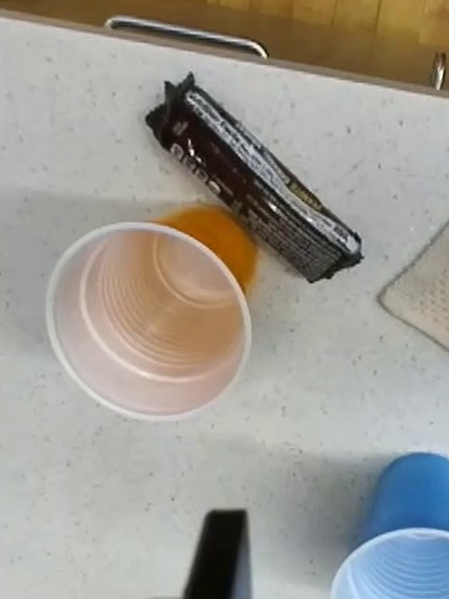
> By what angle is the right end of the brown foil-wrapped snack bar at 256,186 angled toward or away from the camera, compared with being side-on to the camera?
1° away
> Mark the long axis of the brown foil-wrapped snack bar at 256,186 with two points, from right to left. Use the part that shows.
346,275 and 160,91
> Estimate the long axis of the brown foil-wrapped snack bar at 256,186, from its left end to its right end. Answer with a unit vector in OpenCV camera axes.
x=0.73, y=0.68, z=0.07
